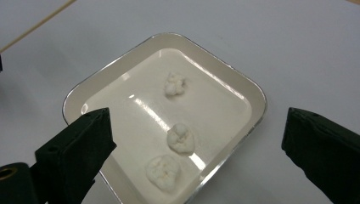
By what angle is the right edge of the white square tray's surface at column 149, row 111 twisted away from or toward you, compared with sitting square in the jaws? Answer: toward me by 5 deg
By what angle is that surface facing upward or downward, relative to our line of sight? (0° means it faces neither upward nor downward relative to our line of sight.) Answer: upward by 30 deg
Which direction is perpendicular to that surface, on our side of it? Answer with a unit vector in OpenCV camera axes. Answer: x=-0.08, y=-0.53, z=-0.84
